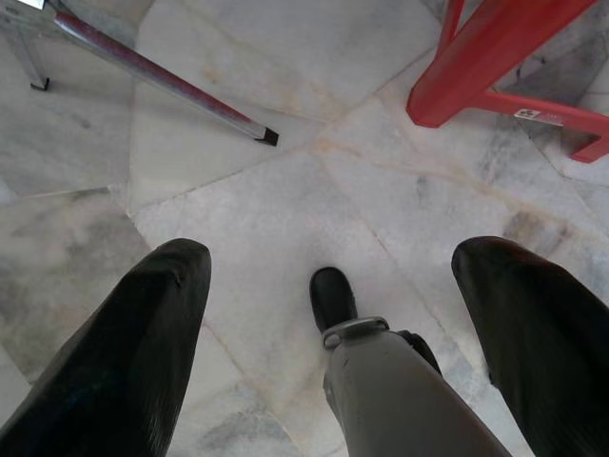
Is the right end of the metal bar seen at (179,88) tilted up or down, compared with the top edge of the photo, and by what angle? 29 degrees down.
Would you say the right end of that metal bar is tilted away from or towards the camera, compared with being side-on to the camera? Away.
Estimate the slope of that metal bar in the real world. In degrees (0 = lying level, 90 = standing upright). 59 degrees.
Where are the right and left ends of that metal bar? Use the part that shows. (277,142) and (54,18)
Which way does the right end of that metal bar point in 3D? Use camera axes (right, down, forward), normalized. (0.51, 0.13, 0.85)
